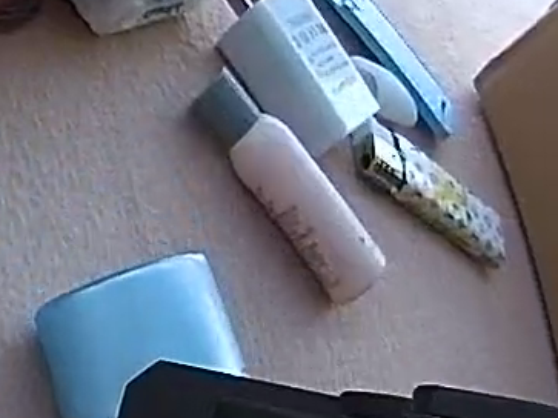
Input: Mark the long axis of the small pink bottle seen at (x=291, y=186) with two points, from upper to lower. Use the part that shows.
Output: (x=207, y=87) and (x=368, y=290)
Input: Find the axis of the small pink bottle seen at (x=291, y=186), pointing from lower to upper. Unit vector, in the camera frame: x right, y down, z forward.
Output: x=-0.66, y=-0.75, z=-0.09
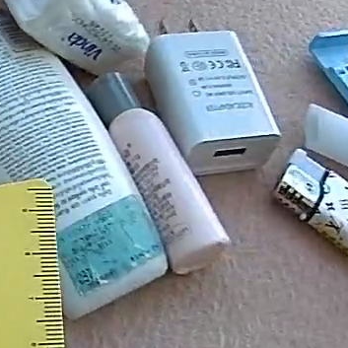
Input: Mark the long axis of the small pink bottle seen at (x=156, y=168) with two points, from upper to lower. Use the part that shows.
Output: (x=100, y=74) and (x=208, y=264)
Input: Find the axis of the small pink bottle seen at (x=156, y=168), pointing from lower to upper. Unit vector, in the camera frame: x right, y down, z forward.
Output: x=-0.45, y=-0.77, z=0.45
